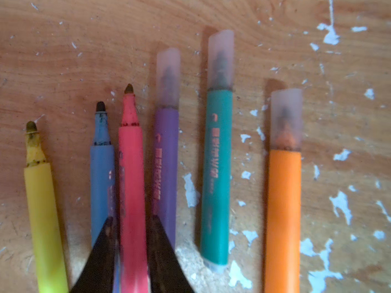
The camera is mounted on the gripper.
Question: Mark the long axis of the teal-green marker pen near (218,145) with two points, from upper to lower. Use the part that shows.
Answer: (222,30) and (213,271)

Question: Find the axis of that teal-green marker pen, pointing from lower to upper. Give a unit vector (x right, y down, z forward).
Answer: x=0.07, y=-1.00, z=0.00

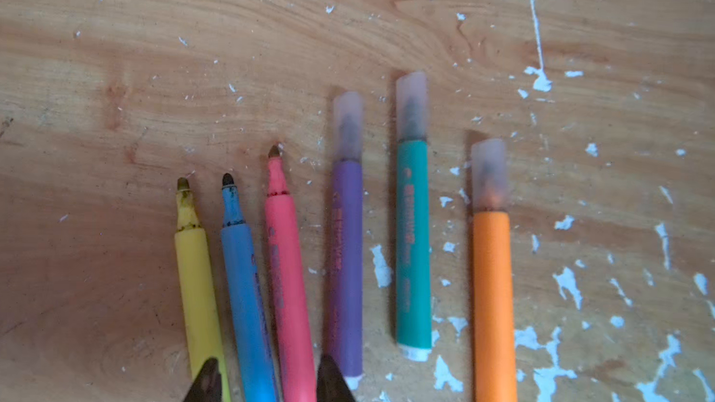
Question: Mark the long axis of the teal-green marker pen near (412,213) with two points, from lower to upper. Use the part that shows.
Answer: (415,360) and (410,73)

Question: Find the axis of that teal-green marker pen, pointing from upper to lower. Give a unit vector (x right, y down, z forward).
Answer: x=-0.02, y=0.98, z=-0.19

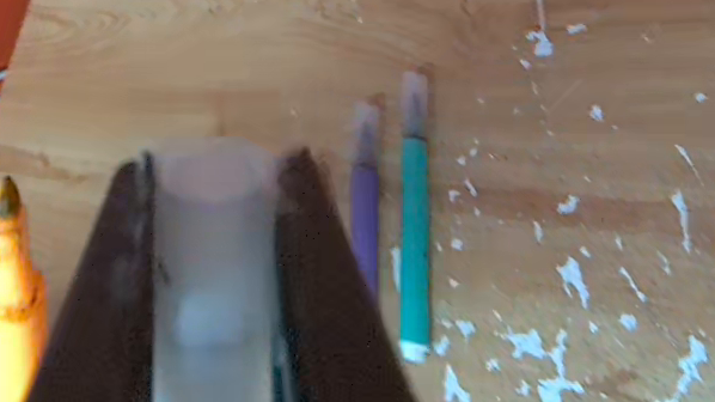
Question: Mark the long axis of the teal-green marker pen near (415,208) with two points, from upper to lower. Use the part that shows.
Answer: (415,72) and (415,363)

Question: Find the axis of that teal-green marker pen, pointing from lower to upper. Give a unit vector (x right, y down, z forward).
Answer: x=0.08, y=-0.97, z=0.21

